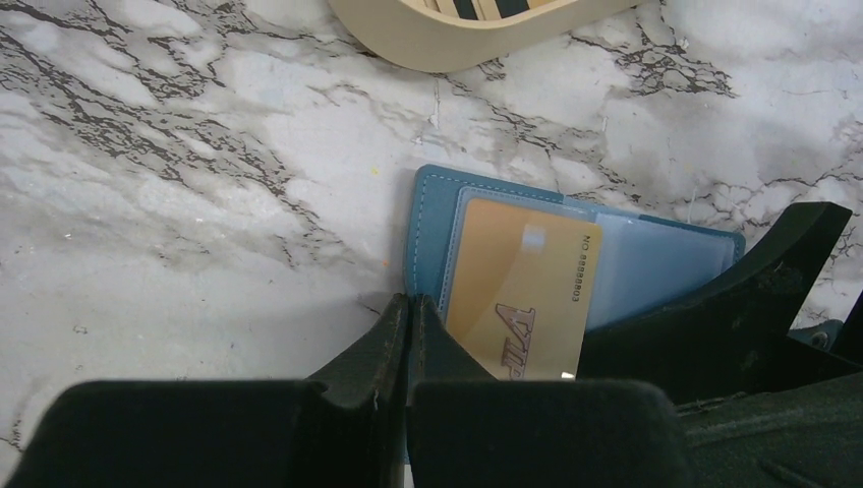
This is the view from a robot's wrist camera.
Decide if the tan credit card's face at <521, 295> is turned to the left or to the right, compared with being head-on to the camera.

right

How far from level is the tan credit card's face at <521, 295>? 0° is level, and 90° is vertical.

7 deg

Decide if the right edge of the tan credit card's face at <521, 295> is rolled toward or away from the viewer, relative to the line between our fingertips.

away

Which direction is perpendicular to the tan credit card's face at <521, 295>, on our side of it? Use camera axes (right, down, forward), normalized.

(0.20, 0.01, -0.98)

